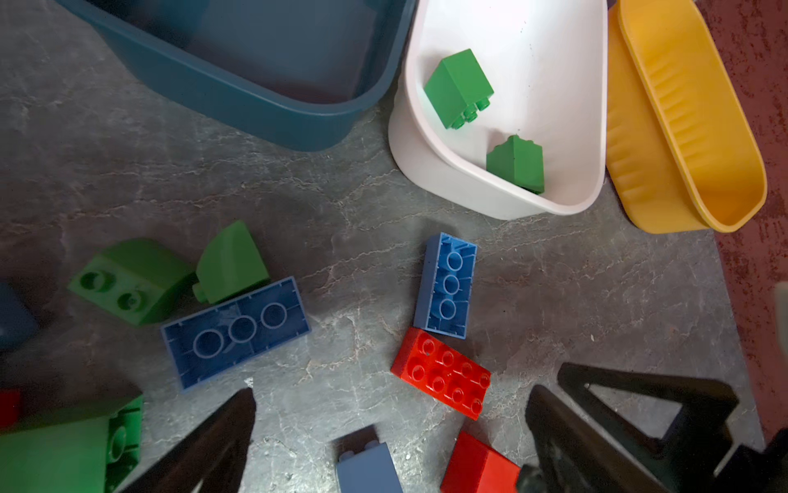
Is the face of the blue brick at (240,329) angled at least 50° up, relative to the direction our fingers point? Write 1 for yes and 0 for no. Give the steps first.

Normal (right, down, forward): [0.34, -0.16, -0.93]
Fingers: [-0.02, -0.45, 0.89]
Result: 0

